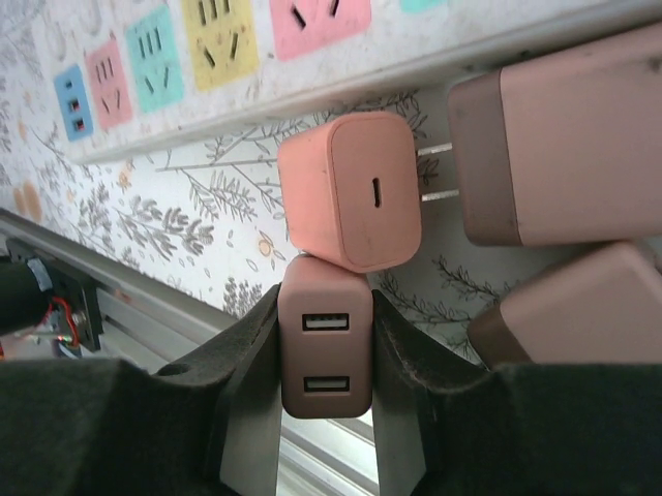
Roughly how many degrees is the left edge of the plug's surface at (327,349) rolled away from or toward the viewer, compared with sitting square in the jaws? Toward the viewer by 1°
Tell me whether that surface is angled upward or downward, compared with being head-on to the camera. Downward
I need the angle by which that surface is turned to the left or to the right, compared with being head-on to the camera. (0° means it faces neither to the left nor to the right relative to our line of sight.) 0°
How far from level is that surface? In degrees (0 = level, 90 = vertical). 40°
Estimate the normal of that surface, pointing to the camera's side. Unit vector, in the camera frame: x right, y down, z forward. [0.02, 0.14, -0.99]
